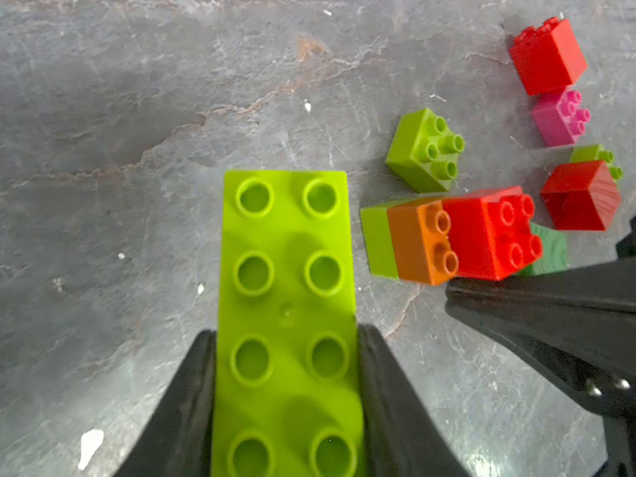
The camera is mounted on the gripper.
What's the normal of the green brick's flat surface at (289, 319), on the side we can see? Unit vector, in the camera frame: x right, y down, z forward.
x=0.19, y=-0.15, z=-0.97
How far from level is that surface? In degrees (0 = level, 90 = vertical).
26°
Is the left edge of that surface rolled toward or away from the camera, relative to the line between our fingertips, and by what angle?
6° toward the camera
